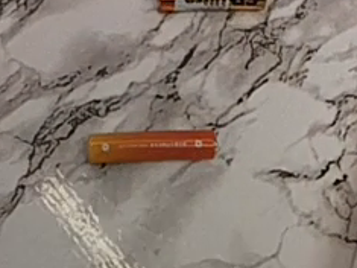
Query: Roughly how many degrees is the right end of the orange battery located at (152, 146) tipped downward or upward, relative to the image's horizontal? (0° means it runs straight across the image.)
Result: 2° upward
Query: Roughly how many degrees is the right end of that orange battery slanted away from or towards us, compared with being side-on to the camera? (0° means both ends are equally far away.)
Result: 2° away from us
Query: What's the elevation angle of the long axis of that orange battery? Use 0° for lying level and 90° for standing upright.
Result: 1°
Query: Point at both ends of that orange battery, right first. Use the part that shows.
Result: (216, 144) and (88, 149)
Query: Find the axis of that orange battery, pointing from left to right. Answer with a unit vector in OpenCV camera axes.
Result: (1.00, -0.02, 0.09)
